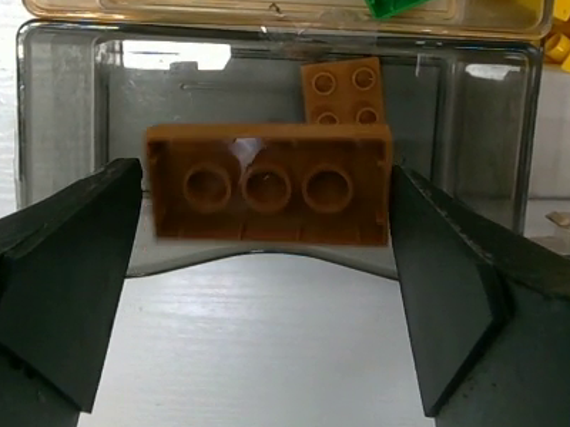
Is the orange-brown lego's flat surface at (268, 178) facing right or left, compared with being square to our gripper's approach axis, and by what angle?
2 degrees right
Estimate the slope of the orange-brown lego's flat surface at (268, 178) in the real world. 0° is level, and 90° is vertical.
13 degrees
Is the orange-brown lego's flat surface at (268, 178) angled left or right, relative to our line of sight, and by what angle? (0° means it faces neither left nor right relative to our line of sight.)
0 degrees
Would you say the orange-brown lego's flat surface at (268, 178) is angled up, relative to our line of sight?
nope
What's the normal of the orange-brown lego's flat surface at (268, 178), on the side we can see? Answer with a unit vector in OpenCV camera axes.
[0.03, 0.51, -0.86]
